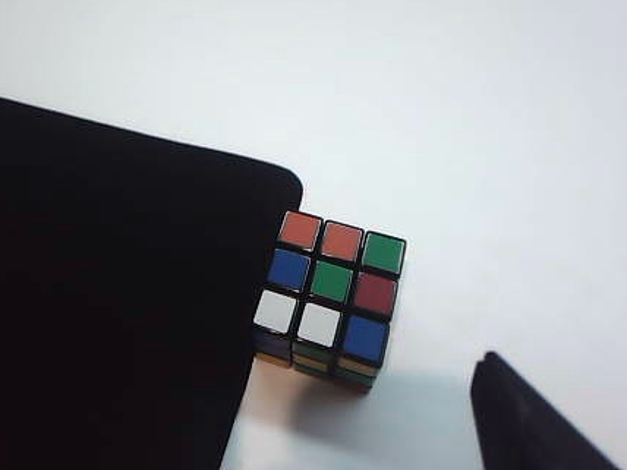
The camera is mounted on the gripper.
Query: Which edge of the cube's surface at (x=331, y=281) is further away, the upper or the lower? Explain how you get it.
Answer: Normal (right, down, forward): (0.03, -0.40, -0.92)
Result: Upper.
